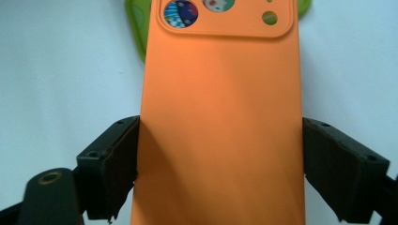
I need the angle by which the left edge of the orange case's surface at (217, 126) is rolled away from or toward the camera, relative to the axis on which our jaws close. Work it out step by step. Normal (right, down, forward): (-0.01, -0.15, -0.99)
Line between the fingertips: (1.00, 0.01, 0.01)
Result: Away by 1°
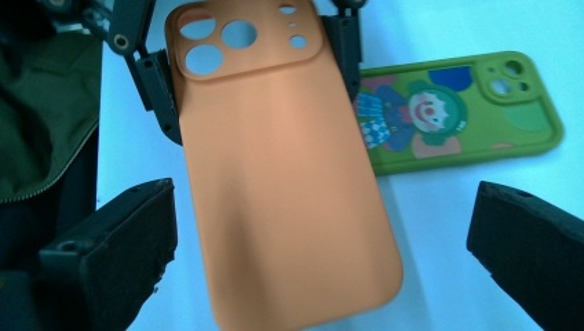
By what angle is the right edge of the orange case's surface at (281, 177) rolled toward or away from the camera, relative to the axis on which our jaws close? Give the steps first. Normal (right, down, forward): (0.04, -0.25, -0.97)
Line between the fingertips: (1.00, 0.01, 0.01)
Result: Away by 2°
